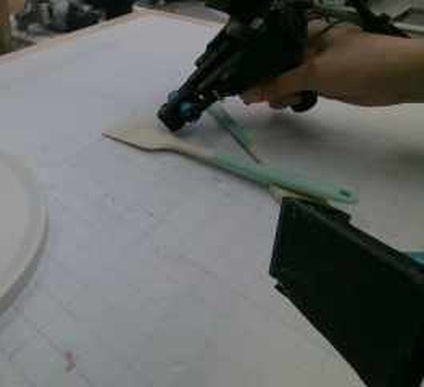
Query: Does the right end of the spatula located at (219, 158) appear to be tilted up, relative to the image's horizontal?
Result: No.
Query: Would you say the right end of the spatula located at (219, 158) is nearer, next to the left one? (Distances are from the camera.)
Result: Yes.
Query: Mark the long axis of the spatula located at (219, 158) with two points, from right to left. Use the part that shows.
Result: (356, 201) and (107, 123)
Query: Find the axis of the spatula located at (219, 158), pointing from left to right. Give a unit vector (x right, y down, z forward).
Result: x=0.89, y=0.36, z=-0.29
